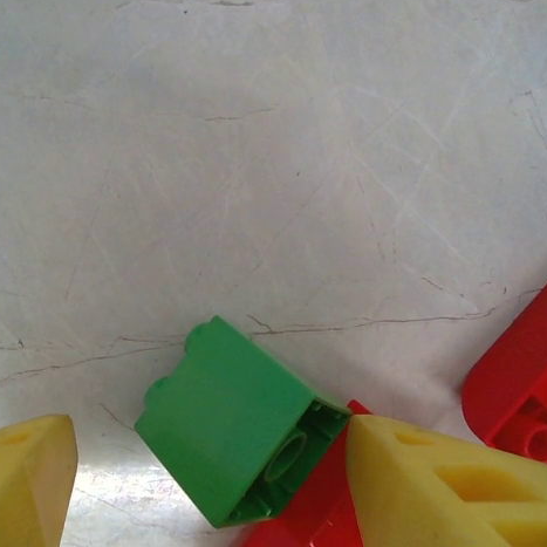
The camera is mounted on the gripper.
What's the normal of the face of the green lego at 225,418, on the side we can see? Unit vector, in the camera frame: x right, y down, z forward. [-0.31, -0.39, -0.87]
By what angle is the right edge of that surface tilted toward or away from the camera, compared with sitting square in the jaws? Toward by 25 deg.
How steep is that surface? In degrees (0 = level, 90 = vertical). 43 deg.
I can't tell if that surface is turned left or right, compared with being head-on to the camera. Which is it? Left.
